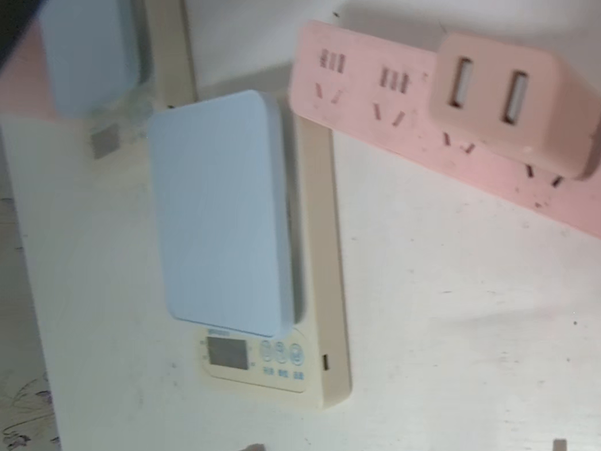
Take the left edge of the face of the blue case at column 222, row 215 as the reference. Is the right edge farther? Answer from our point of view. No.
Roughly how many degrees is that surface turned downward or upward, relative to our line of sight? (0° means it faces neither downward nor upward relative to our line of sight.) 2° down.
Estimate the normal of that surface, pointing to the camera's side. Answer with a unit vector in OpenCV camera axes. x=-0.83, y=0.02, z=-0.55
